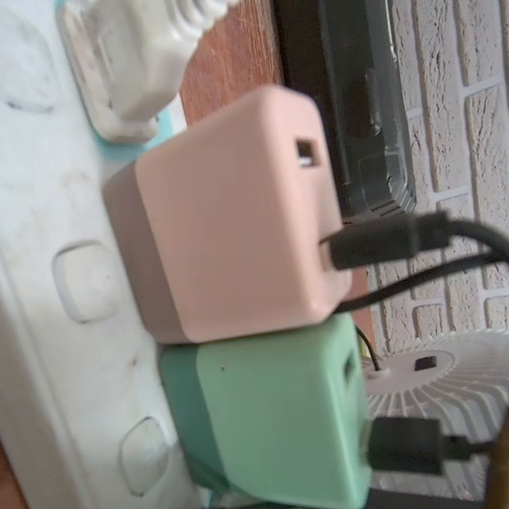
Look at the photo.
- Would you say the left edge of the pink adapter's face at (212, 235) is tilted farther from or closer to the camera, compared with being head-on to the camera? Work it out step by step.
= Normal (right, down, forward): [-0.35, 0.15, -0.92]
Result: farther
